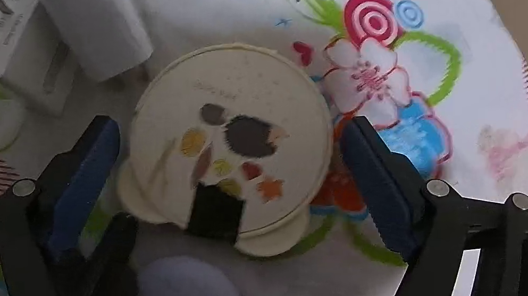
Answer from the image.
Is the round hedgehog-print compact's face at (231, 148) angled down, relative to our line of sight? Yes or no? No
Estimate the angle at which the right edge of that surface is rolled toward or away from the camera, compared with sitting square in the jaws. Toward the camera by 2 deg
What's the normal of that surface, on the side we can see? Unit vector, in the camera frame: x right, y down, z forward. x=0.06, y=-0.21, z=-0.98
